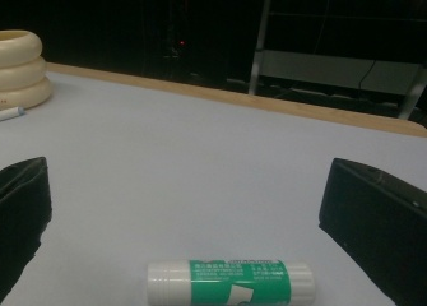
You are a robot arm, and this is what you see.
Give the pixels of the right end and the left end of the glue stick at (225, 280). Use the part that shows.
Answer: (313, 280) and (147, 278)
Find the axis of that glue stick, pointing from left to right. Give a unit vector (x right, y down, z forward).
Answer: (0.99, -0.01, 0.15)
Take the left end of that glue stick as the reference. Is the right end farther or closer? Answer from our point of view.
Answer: farther
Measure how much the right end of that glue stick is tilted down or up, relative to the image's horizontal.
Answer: 1° down
